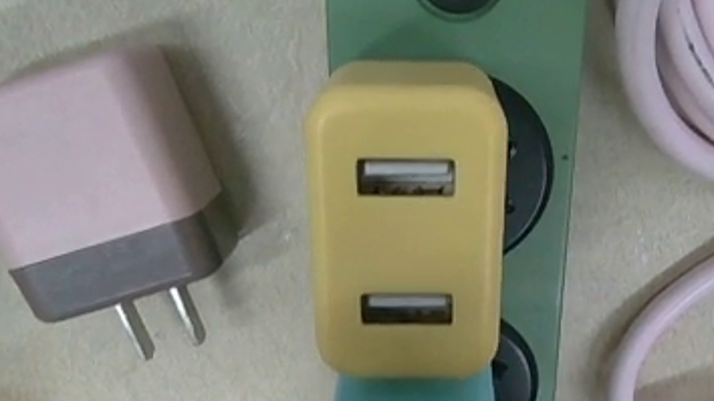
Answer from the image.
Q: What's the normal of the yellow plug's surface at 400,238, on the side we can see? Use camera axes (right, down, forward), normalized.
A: x=-0.08, y=0.23, z=-0.97
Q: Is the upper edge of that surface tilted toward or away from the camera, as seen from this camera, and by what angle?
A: Toward by 16 deg.
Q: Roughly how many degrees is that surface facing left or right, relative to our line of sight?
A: Left by 2 deg.
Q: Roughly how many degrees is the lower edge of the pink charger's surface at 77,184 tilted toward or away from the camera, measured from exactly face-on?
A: Away by 12 deg.
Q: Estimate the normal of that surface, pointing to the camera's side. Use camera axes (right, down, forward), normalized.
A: x=-0.06, y=0.19, z=-0.98
